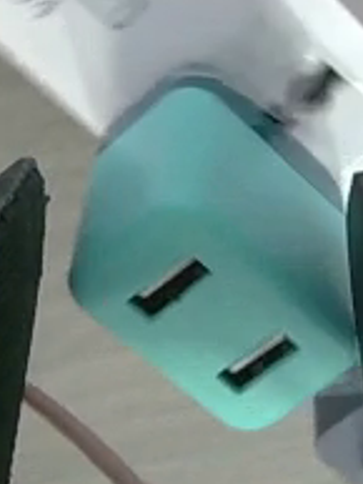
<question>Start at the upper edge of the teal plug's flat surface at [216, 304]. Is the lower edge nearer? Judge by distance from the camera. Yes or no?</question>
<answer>No.</answer>
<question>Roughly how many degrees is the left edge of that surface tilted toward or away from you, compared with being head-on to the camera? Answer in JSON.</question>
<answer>{"direction": "toward", "degrees": 5}</answer>
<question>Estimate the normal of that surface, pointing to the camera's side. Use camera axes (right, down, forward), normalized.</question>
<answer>(0.03, 0.61, -0.79)</answer>
